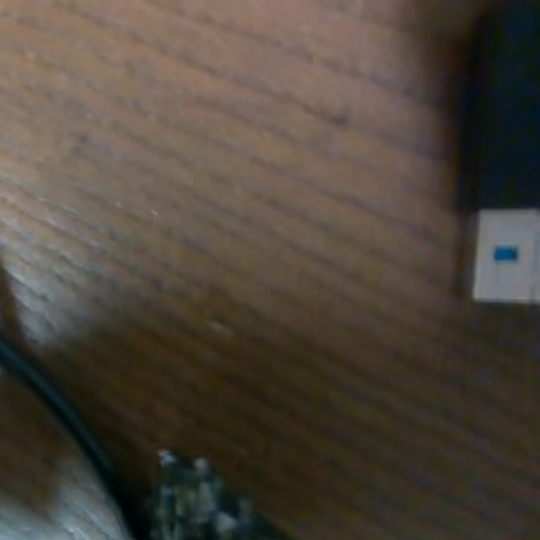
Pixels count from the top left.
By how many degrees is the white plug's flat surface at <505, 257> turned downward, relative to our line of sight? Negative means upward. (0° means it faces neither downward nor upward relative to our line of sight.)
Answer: -2
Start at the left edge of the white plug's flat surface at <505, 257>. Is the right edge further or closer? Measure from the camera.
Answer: further
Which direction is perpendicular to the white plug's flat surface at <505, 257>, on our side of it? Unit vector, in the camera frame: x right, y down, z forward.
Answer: [0.16, -0.03, -0.99]
